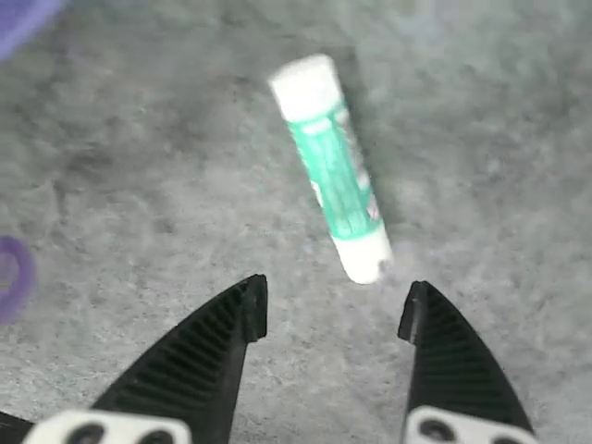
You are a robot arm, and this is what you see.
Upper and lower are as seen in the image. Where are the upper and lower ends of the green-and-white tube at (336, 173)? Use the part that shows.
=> (297, 59) and (374, 282)
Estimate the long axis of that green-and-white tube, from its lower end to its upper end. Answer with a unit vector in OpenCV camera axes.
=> x=-0.34, y=-0.81, z=-0.47
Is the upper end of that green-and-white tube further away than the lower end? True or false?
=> False.
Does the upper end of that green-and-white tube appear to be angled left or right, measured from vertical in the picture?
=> Left.
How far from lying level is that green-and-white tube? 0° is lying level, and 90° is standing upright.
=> 0°.
